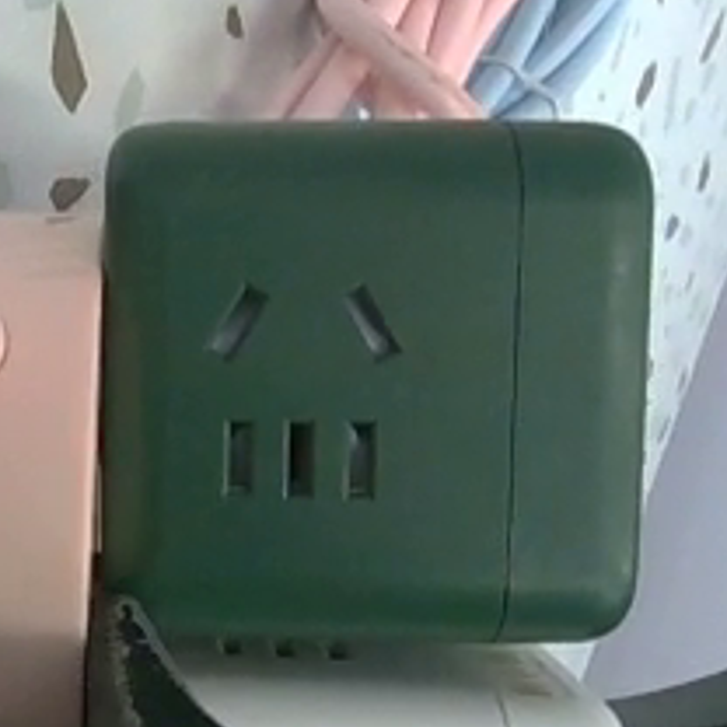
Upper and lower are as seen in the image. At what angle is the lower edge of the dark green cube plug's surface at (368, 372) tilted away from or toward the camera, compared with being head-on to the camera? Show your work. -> Normal (right, down, forward): (0.17, -0.01, -0.99)
Result: 1° toward.
